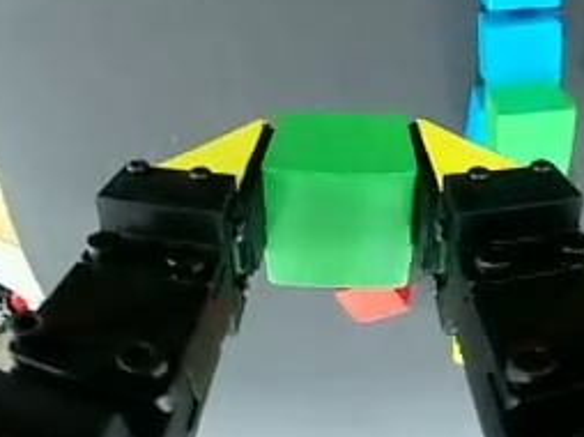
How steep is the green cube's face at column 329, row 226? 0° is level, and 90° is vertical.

2°

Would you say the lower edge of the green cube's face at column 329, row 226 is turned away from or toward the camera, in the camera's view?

Away

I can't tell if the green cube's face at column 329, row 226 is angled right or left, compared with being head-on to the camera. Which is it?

Left

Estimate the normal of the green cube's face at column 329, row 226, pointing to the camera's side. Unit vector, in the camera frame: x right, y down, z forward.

(-0.20, 0.59, -0.78)

